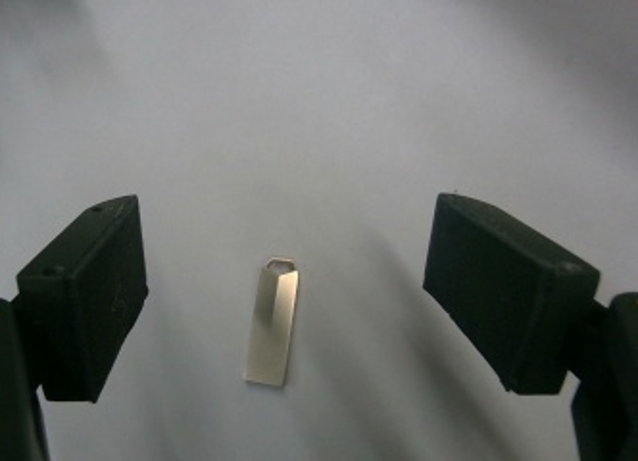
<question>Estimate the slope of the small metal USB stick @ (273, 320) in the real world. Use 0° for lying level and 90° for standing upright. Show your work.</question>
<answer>Ends: upper (283, 259); lower (262, 384)
Axis, lower to upper (right, down, forward): x=0.13, y=-0.94, z=0.31
Up: x=-0.07, y=-0.33, z=-0.94
Result: 1°</answer>
